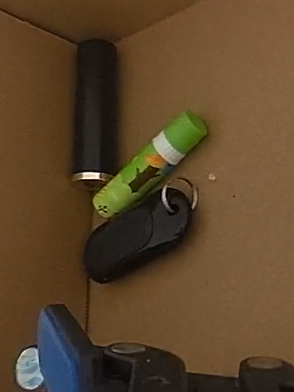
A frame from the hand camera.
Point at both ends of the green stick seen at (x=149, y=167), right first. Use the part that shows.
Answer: (x=200, y=117) and (x=97, y=215)
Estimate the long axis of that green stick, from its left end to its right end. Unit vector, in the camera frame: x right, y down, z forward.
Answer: (0.68, -0.62, -0.38)
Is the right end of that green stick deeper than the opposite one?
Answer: Nope
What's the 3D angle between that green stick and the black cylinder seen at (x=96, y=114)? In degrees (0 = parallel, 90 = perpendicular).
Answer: 60 degrees
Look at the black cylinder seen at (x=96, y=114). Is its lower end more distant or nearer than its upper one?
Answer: Nearer
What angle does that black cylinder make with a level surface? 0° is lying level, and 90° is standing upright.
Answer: 1 degree
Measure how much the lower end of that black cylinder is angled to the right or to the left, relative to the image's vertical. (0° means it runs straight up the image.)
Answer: 2 degrees to the left
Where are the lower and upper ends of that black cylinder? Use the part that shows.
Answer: (x=93, y=189) and (x=98, y=38)
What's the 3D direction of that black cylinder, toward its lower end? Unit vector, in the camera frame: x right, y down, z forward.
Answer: (-0.02, 0.96, -0.28)
